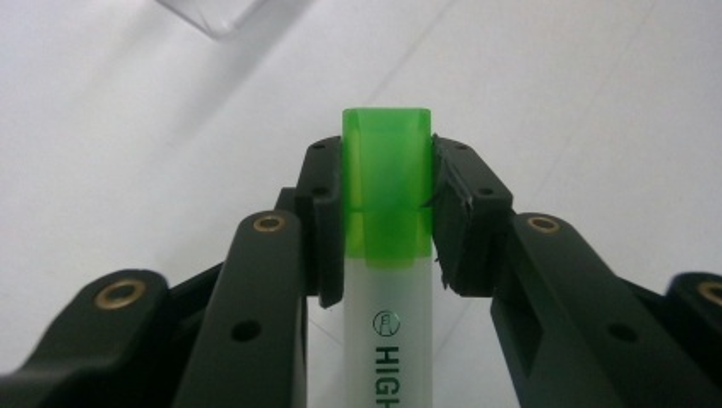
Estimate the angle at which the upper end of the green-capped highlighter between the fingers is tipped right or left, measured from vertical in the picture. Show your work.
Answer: Ends: upper 385,108; lower 389,407
Result: 1° left
